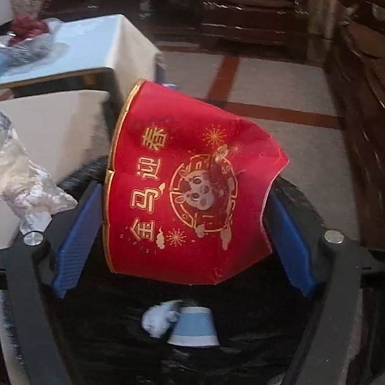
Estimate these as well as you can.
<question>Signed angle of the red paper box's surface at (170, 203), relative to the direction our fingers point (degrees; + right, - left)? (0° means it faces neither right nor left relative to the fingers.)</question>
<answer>0</answer>
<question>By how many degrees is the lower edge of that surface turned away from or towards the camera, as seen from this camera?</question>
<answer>away from the camera by 6 degrees</answer>
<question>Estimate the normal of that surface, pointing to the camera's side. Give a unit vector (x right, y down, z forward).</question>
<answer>[0.04, 0.06, -1.00]</answer>
